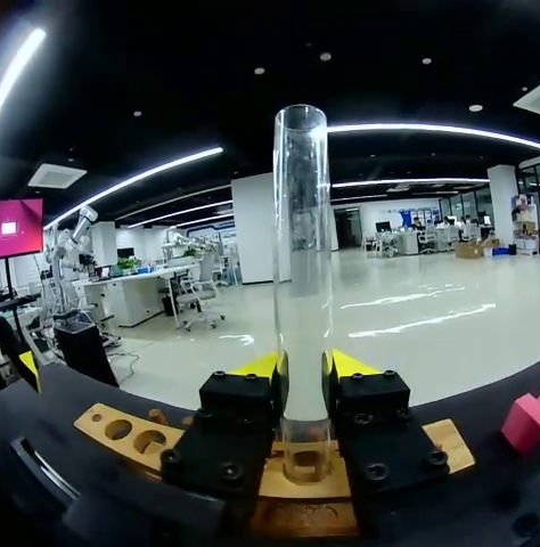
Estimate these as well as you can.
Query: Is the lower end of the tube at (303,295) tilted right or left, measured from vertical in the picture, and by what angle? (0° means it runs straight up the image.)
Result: Right by 2 degrees.
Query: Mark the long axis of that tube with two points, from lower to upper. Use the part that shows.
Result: (311,482) and (299,105)
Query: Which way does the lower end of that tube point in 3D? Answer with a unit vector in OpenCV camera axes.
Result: x=0.02, y=1.00, z=-0.05
